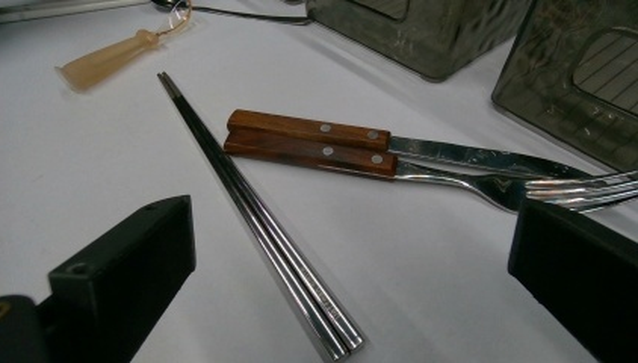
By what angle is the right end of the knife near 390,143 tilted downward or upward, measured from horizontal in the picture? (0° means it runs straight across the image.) 10 degrees down
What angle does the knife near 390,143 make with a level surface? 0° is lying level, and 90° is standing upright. 4 degrees
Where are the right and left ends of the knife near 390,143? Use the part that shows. 587,177 and 228,116
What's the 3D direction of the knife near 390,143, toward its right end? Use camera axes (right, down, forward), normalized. (0.97, 0.19, -0.15)
